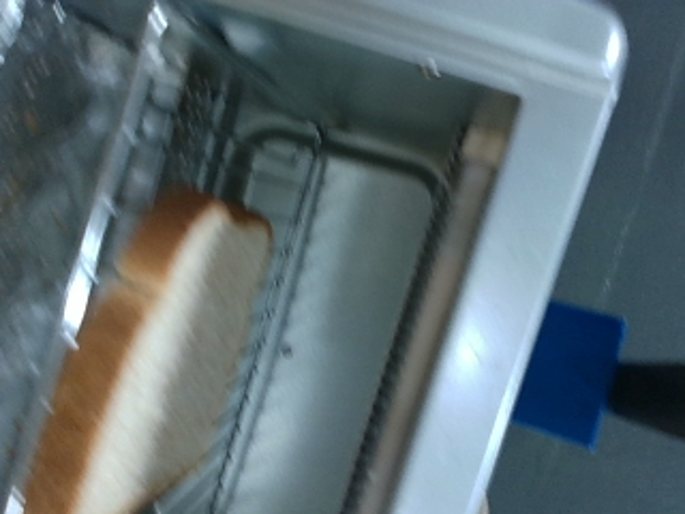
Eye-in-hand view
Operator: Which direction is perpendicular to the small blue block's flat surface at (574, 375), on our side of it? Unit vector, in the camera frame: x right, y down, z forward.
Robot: [-0.34, -0.29, -0.89]
